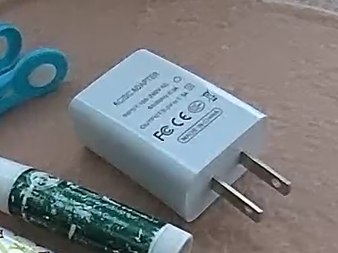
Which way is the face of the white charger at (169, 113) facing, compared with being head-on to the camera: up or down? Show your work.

Normal (right, down, forward): x=-0.05, y=-0.64, z=-0.77
Result: up

